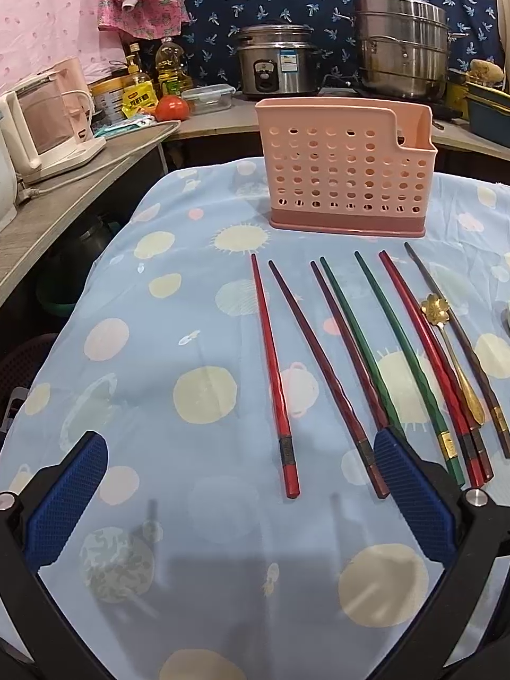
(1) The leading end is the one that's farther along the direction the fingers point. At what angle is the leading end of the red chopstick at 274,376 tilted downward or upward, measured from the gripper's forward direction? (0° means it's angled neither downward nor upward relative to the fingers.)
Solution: upward by 32°
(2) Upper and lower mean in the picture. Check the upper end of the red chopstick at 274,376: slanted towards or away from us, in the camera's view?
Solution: away from us
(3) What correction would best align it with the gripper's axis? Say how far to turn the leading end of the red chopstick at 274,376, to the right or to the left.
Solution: turn it to the right by 4°
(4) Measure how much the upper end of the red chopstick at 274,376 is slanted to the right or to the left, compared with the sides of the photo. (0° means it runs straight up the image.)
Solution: to the left by 9°
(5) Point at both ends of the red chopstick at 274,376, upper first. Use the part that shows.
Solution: 252,253 and 293,499
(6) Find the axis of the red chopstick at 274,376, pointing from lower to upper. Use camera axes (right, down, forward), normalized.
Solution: [-0.10, -0.75, 0.66]
